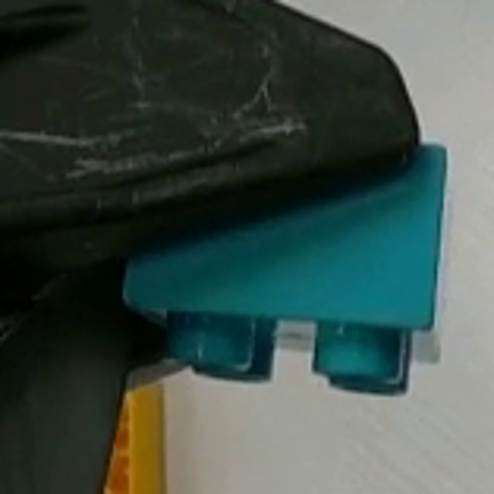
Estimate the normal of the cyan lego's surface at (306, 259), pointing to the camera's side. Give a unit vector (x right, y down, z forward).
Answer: (-0.13, -0.15, -0.98)
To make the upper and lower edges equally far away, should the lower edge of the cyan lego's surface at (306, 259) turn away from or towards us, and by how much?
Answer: turn it 8 deg away from us
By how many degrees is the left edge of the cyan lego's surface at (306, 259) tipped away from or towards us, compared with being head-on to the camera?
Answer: 5 deg away from us
